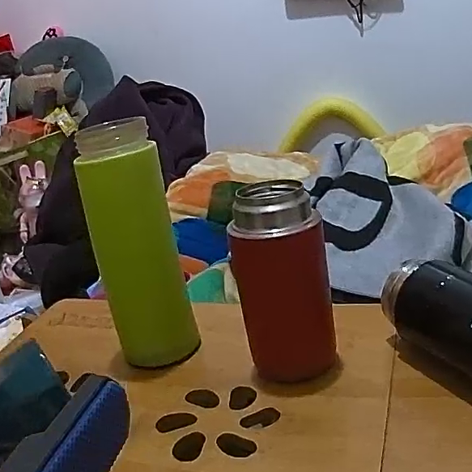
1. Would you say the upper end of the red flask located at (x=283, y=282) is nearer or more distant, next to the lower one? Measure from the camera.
Nearer
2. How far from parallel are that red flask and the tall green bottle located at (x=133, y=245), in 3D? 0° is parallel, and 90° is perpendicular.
2°
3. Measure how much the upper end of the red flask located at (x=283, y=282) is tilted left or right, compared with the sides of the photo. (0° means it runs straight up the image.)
9° left
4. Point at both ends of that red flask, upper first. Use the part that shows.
(x=268, y=181) and (x=299, y=383)
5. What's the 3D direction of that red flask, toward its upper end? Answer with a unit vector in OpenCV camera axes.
(-0.16, -0.94, -0.29)
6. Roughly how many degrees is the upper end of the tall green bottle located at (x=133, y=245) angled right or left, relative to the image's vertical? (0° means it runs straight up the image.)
13° left
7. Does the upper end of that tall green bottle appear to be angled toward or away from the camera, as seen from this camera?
Toward the camera
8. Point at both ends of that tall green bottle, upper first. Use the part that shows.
(x=110, y=121) and (x=165, y=368)
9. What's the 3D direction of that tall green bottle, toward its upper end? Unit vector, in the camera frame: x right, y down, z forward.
(-0.15, -0.93, -0.32)
